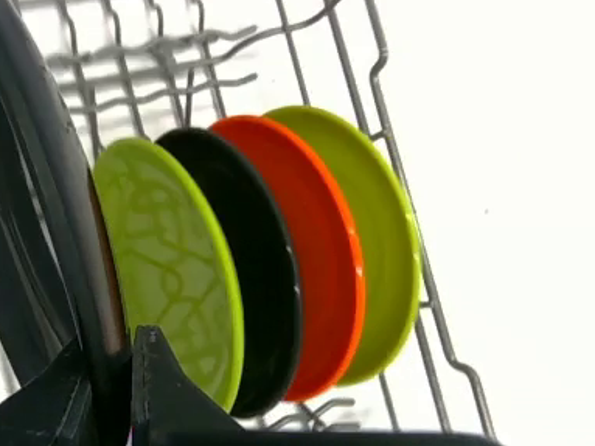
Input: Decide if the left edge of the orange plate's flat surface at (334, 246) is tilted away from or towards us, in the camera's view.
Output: away
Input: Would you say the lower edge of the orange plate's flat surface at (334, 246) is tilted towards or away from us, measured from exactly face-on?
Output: away
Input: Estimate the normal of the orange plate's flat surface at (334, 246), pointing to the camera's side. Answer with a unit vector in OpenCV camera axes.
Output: (-0.72, 0.14, -0.68)
